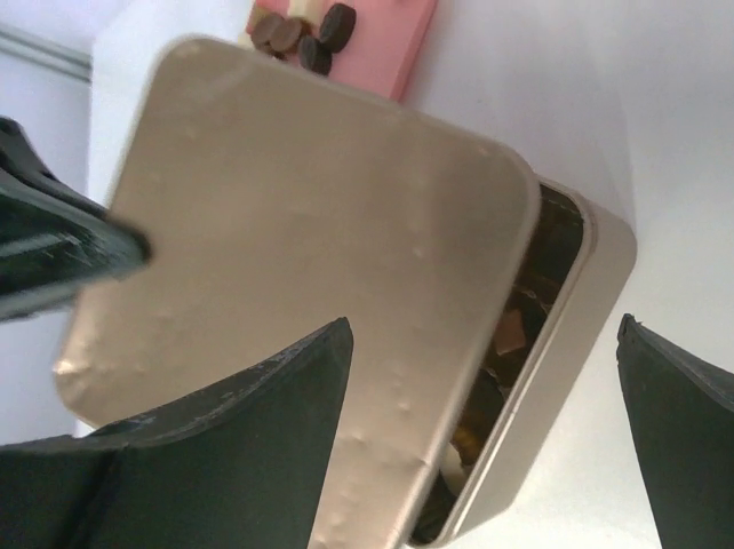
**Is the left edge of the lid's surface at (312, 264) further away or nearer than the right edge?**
Further away

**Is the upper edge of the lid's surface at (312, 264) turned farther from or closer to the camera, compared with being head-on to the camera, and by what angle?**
2 degrees farther

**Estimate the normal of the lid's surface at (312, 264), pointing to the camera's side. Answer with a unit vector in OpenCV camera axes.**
[-0.42, -0.01, -0.91]

